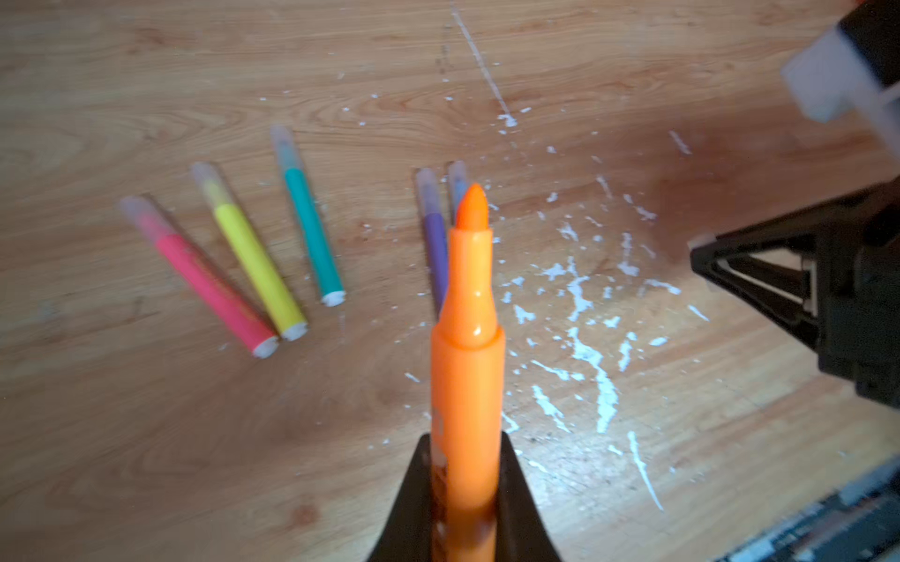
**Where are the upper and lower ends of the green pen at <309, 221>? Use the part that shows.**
<278, 125> and <337, 305>

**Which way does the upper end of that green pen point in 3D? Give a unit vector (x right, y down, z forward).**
[-0.39, -0.90, 0.19]

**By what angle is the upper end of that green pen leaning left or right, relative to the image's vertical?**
18 degrees left.

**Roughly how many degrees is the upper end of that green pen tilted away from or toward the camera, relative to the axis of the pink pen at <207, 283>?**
0 degrees.

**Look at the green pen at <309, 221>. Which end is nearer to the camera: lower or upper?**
The lower end.

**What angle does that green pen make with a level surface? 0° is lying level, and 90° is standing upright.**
1 degree.

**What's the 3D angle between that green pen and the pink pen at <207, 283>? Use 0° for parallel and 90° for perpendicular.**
25 degrees.

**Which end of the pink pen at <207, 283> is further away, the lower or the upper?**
The upper end.

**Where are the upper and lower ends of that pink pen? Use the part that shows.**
<125, 197> and <273, 352>

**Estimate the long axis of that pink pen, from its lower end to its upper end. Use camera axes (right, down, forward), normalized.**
[-0.74, -0.66, 0.08]

